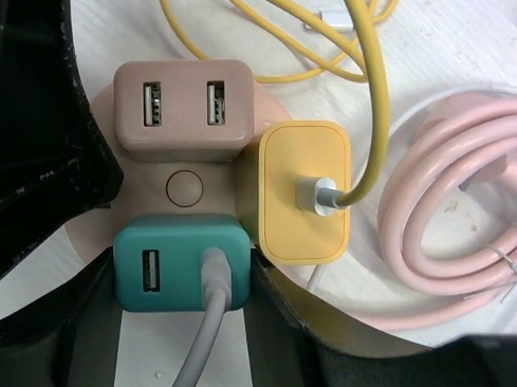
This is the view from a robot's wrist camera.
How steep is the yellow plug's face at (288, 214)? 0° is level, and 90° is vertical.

1°

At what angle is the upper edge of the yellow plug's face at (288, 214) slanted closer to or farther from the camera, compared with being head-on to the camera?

Closer by 6°

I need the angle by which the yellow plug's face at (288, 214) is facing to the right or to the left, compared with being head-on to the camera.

Right by 14°

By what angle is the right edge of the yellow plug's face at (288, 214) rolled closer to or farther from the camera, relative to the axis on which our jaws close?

0°

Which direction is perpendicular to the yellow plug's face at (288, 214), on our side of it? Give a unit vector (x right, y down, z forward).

(0.17, 0.06, -0.98)

